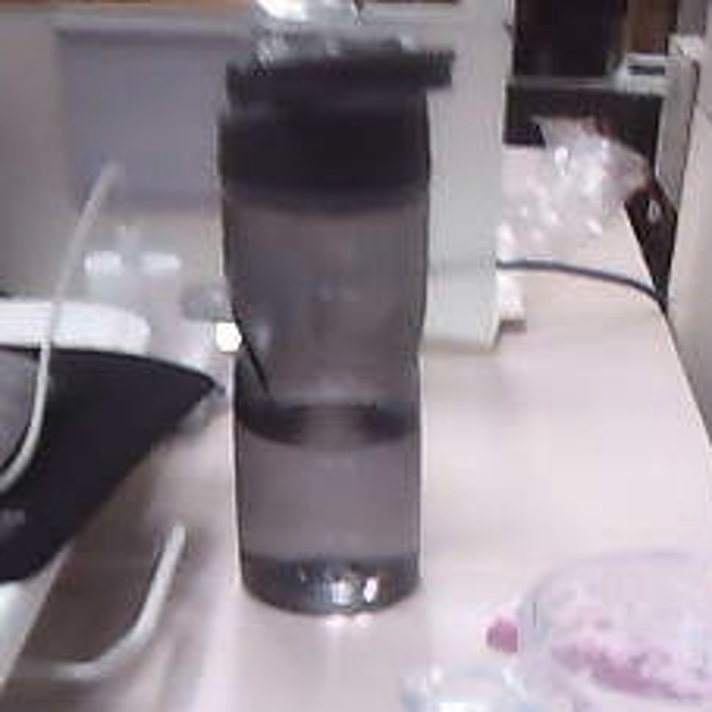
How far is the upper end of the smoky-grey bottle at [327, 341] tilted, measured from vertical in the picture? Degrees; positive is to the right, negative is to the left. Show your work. Ends: upper [322, 35]; lower [331, 613]
Result: -1
